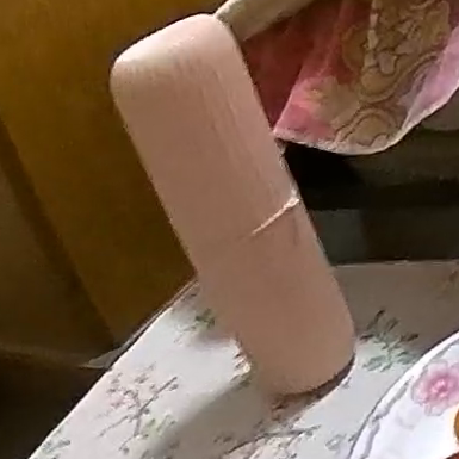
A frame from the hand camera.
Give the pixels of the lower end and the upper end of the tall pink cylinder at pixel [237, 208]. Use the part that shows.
[325, 383] and [160, 30]
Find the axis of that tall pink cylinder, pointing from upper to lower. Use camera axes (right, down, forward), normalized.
x=0.43, y=0.83, z=0.37
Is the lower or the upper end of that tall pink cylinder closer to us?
Upper
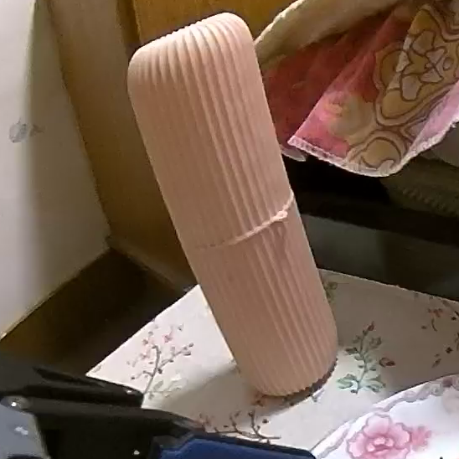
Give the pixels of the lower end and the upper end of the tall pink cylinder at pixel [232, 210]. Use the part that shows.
[300, 391] and [185, 26]
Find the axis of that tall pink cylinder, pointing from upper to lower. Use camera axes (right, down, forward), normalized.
x=0.35, y=0.87, z=0.34
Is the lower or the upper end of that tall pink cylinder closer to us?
Upper
